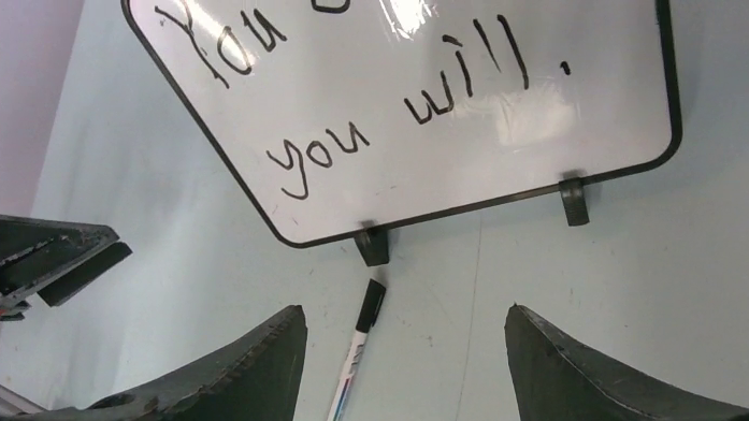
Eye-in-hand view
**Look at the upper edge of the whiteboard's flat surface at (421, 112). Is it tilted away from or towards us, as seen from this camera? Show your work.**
Normal (right, down, forward): [-0.29, 0.57, -0.77]
Result: Towards us

